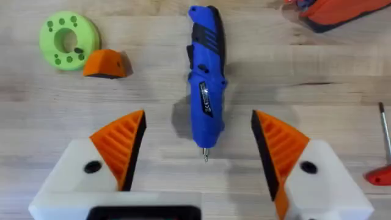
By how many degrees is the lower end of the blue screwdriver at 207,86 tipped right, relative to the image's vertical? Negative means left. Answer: 0
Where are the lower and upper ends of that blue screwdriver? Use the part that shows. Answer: 206,161 and 207,6
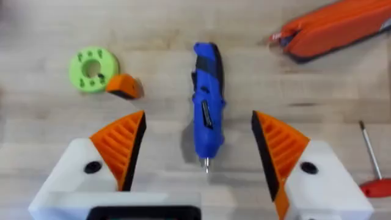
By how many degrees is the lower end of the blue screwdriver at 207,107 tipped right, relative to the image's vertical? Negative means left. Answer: -2
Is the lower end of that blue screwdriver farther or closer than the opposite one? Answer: closer
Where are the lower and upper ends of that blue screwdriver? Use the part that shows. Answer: 205,172 and 209,42
